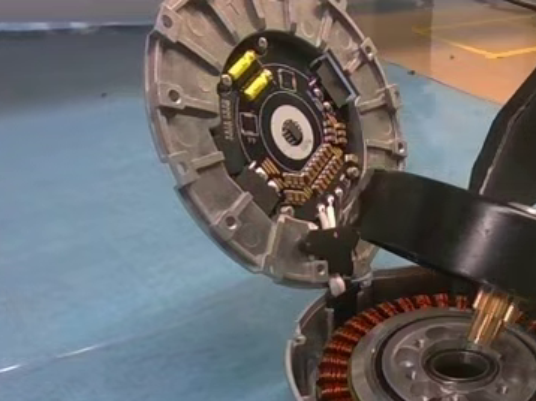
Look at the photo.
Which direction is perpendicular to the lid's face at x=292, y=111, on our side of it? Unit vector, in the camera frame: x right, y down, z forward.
[0.65, -0.25, -0.72]
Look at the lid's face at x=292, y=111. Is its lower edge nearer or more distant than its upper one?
Nearer
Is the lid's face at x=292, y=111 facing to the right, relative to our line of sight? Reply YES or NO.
YES
